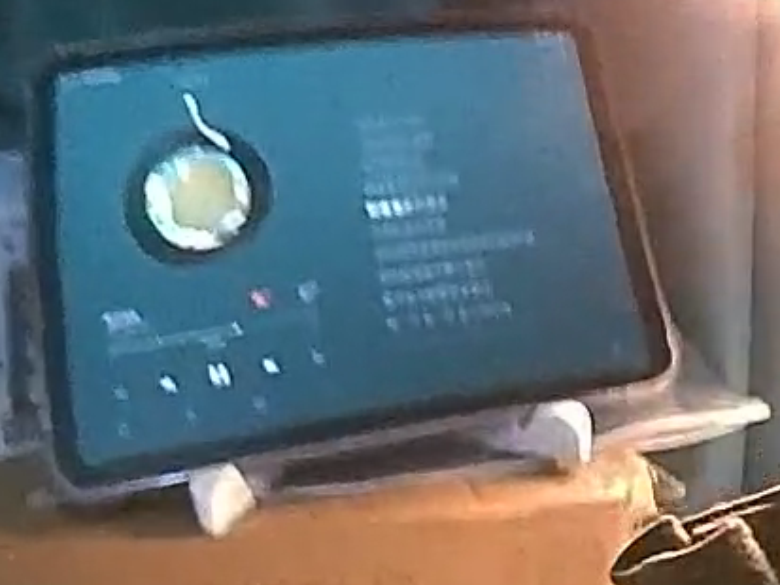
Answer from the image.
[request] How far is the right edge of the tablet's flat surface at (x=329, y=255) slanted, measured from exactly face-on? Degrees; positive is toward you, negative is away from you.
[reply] -5
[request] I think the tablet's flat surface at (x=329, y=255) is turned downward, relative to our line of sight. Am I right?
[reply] No
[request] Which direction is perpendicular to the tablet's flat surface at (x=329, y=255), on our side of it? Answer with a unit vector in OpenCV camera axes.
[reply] [0.13, -0.33, -0.94]
